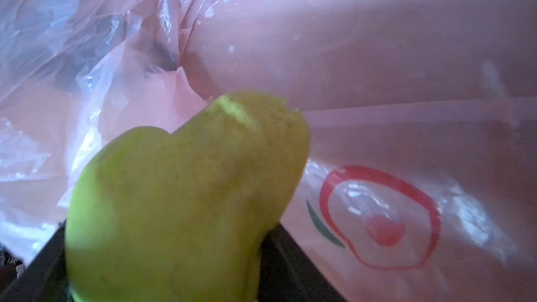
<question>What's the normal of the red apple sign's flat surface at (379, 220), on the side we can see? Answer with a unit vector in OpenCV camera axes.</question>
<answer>(-0.41, 0.03, -0.91)</answer>
